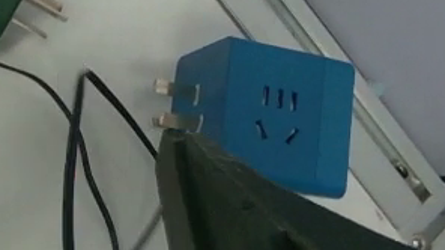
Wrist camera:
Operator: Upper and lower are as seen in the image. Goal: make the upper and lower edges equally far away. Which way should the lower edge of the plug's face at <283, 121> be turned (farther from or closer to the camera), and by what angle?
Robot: turn it 6° farther from the camera
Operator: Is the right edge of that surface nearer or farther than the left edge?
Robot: farther
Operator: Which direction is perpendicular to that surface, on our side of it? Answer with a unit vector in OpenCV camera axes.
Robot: x=0.41, y=-0.08, z=-0.91
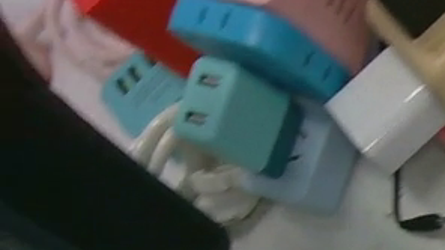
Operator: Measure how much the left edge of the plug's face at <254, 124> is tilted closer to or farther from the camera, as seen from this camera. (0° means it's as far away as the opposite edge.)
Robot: 41° closer to the camera
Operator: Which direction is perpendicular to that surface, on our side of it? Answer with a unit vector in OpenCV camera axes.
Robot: x=0.63, y=0.15, z=-0.76
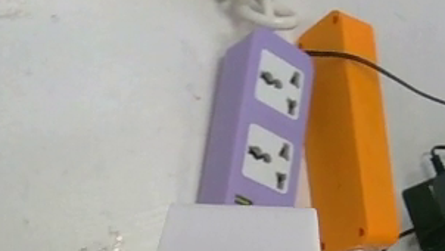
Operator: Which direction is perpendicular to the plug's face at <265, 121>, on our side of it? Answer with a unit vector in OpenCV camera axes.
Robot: x=0.56, y=-0.32, z=-0.77
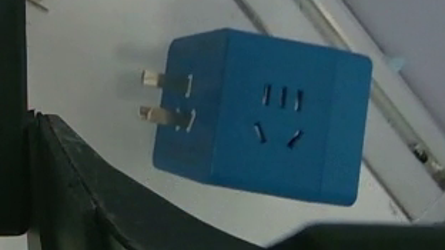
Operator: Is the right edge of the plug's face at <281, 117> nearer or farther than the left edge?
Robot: farther
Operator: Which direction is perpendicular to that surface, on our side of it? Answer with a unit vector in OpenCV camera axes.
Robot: x=0.42, y=0.05, z=-0.91
